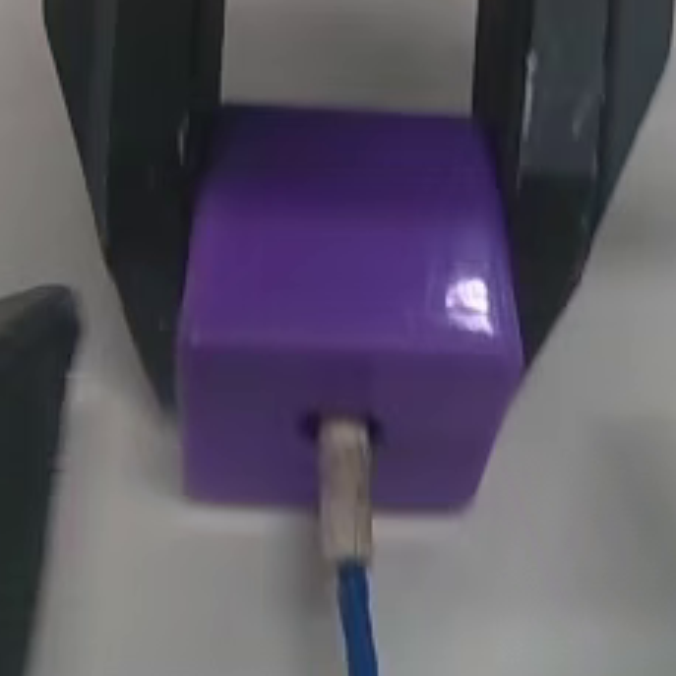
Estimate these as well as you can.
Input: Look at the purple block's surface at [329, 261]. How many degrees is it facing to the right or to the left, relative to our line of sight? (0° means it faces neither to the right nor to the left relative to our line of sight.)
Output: right by 5 degrees
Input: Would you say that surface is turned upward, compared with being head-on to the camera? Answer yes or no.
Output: yes
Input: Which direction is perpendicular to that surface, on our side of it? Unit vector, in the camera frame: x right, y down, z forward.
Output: (0.08, -0.55, -0.83)
